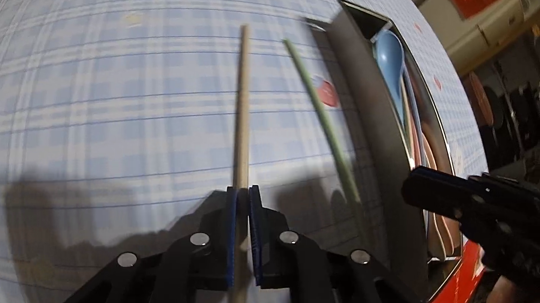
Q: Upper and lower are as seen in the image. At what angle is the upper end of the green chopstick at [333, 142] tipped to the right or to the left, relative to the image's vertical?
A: 21° left.
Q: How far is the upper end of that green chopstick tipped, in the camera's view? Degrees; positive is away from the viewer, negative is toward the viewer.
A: 4
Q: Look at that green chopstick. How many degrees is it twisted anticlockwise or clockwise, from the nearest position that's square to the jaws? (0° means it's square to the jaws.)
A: 21° anticlockwise.
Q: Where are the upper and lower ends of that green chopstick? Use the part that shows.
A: [285, 38] and [368, 251]
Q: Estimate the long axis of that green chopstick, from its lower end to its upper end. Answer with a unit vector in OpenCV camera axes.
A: x=-0.34, y=-0.93, z=0.12
